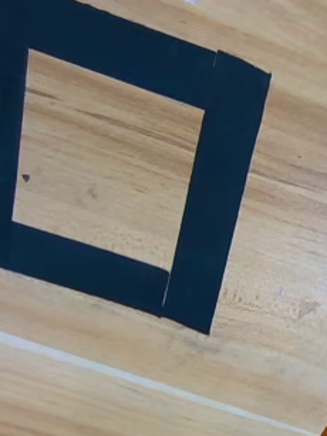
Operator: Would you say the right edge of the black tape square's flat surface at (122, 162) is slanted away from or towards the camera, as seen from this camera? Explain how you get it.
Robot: Normal (right, down, forward): (-0.45, 0.11, -0.88)
Result: towards the camera
